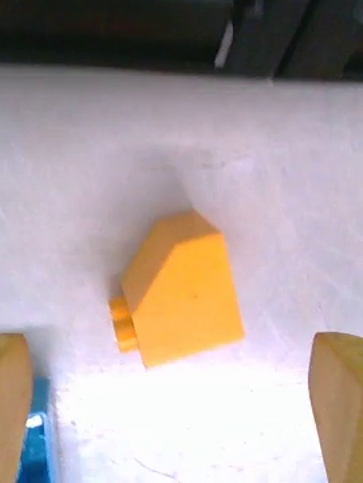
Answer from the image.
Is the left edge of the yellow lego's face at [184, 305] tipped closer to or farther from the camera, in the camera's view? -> Closer
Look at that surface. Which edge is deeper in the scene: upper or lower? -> Lower
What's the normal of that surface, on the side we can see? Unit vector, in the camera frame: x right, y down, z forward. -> (0.23, 0.24, -0.94)
